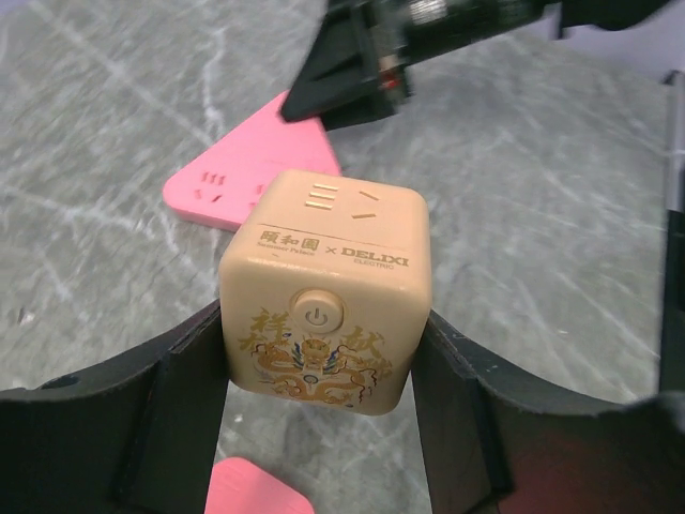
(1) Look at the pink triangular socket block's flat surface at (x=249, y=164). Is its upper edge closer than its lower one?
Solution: No
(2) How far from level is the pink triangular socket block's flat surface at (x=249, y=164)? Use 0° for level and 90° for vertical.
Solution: 18°
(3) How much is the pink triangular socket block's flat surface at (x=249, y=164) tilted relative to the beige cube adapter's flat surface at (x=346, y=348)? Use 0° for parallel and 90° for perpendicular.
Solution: 48°
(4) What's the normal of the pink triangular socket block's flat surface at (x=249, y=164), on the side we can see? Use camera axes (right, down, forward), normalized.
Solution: x=0.00, y=-0.26, z=-0.96
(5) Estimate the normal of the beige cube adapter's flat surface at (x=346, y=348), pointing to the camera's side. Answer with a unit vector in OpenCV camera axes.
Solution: x=-0.10, y=0.53, z=-0.84
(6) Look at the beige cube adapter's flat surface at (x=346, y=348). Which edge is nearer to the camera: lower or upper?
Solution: The upper edge
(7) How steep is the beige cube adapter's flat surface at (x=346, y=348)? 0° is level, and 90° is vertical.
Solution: 66°
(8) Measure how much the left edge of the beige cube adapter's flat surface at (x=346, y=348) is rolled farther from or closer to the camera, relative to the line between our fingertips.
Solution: Farther from the camera by 5°
